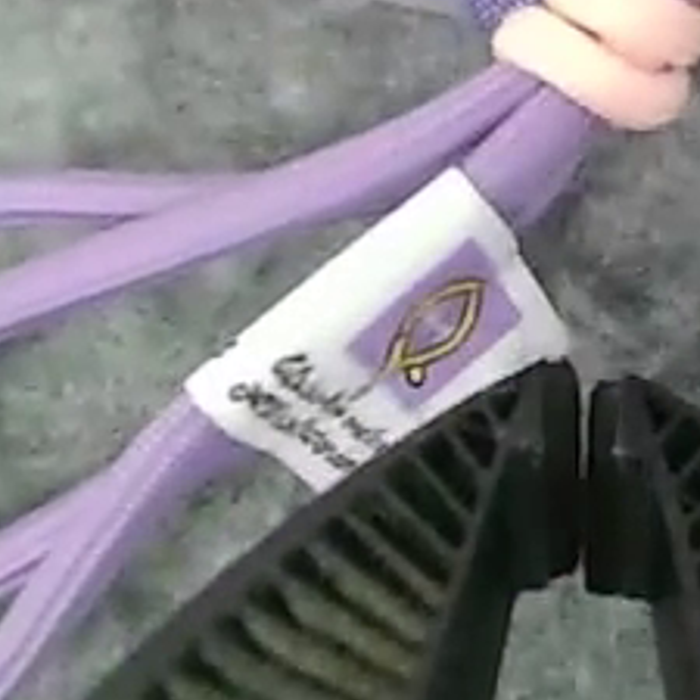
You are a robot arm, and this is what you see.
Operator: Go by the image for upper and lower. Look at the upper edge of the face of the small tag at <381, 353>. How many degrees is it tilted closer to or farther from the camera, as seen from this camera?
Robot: Closer by 46°.
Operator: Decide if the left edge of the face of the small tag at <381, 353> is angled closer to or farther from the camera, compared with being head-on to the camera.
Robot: Closer.
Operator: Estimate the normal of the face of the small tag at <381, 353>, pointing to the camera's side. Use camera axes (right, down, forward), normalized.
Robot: (0.20, 0.70, -0.68)
